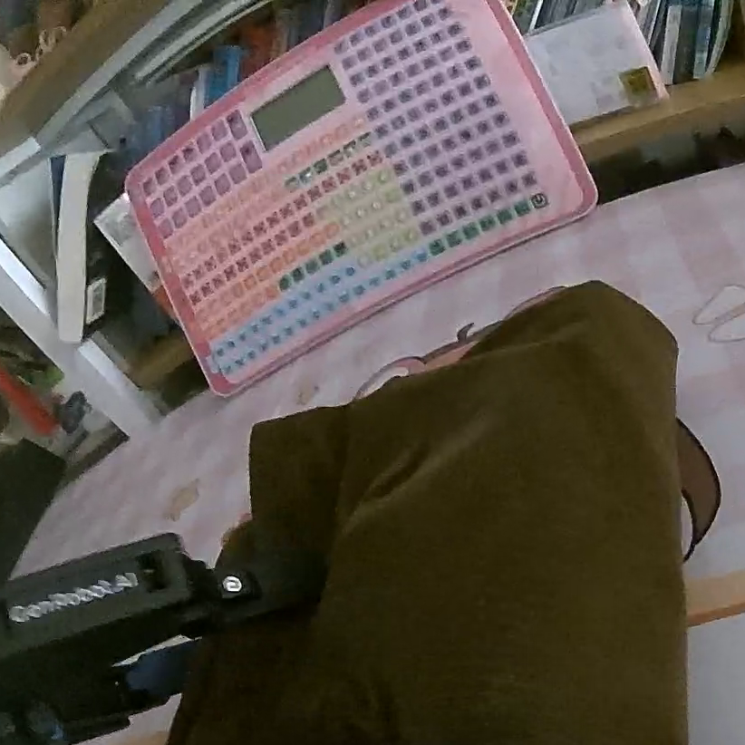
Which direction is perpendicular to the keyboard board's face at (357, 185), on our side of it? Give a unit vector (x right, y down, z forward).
x=-0.35, y=0.15, z=-0.92
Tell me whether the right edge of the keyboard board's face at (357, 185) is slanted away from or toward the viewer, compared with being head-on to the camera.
Toward the viewer
